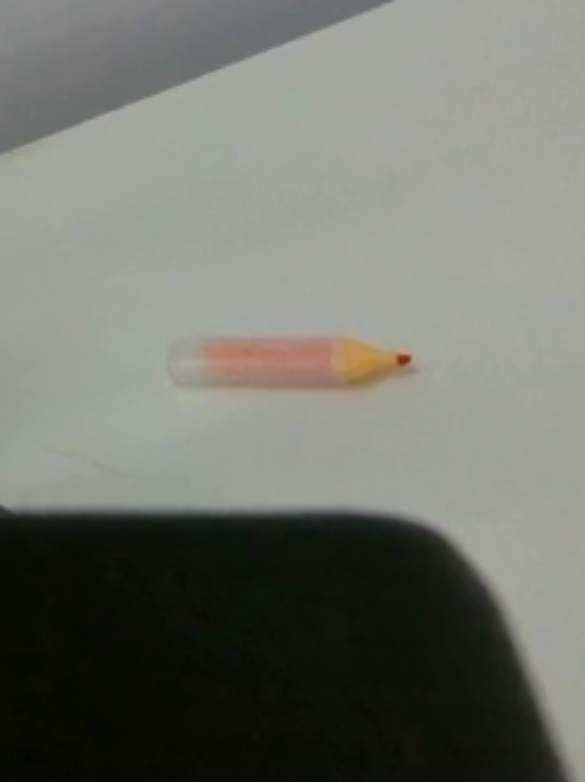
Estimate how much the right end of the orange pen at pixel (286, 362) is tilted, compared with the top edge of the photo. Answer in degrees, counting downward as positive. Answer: 0
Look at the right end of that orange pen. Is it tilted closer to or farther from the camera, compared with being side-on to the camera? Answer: Closer.
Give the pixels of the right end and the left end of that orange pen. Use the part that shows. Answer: (411, 363) and (169, 362)
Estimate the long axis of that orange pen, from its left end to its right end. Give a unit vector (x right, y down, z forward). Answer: [0.99, -0.02, -0.15]
